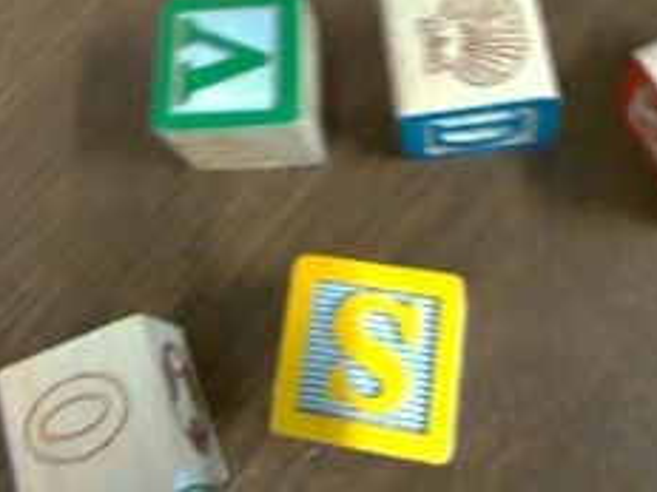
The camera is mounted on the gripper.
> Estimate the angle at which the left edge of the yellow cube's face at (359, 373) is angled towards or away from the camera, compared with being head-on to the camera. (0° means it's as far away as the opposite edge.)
away by 7°
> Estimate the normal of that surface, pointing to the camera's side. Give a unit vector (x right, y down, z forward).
(-0.14, -0.17, -0.97)
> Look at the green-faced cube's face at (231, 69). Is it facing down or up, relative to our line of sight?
up
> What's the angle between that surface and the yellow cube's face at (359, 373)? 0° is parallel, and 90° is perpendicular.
1°
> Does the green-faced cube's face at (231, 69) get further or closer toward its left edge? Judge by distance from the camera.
further
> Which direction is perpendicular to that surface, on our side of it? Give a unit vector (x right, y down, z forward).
(-0.14, -0.16, -0.98)
